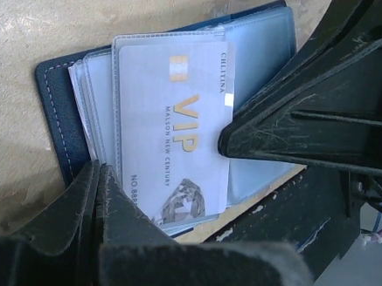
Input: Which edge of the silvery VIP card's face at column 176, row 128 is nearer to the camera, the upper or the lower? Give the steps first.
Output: Normal (right, down, forward): [0.45, 0.28, -0.85]
Result: Upper
